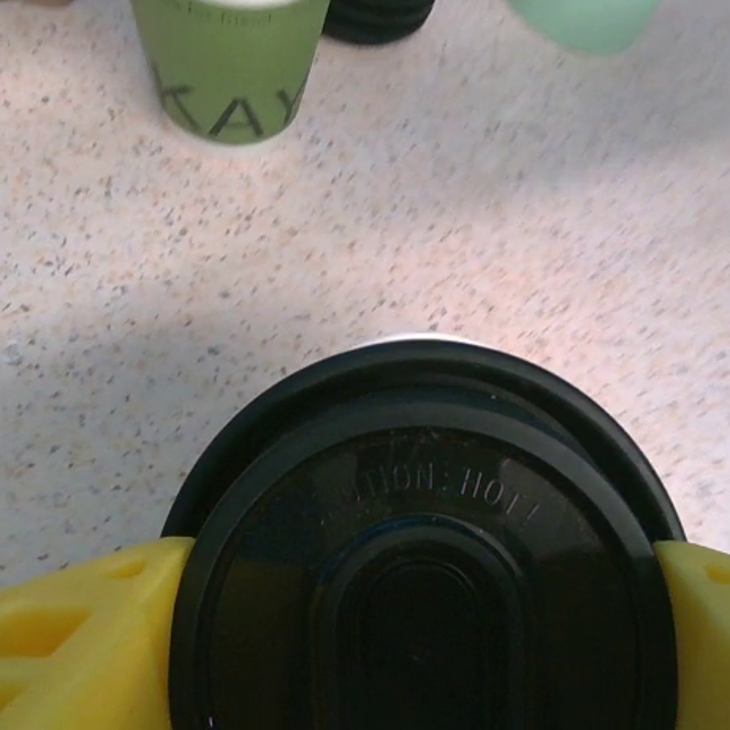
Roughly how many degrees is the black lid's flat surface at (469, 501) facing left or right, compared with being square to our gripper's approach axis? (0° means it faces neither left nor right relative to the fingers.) 3° right.
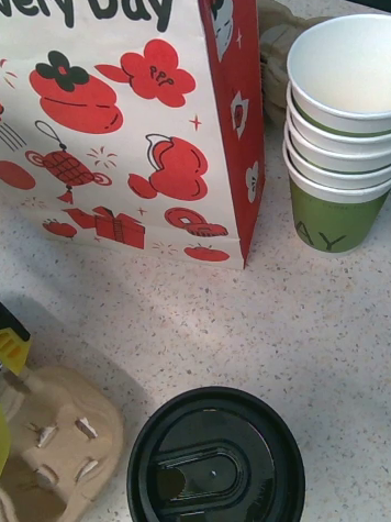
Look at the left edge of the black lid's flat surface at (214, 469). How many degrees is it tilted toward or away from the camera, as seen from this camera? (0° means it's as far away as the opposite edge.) 6° away.
